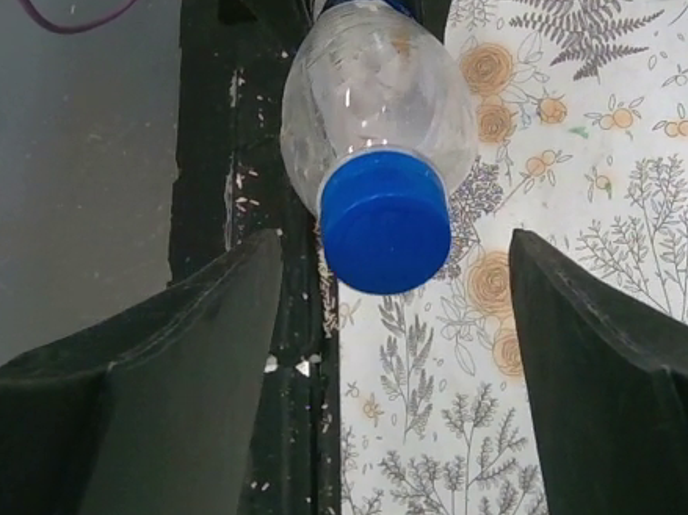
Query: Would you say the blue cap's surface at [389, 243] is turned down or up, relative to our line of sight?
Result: down
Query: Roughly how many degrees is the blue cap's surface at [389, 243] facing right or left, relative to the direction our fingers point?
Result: 6° right
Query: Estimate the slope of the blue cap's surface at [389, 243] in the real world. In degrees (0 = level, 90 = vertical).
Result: 49°
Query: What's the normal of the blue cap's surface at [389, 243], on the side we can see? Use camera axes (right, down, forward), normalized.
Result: [0.01, 0.53, -0.85]
